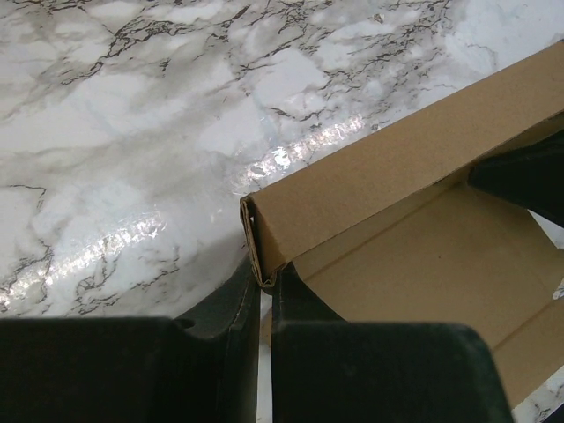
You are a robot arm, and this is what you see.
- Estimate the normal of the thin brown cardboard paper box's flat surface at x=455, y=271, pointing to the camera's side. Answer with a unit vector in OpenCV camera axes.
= (0.06, -0.22, -0.97)
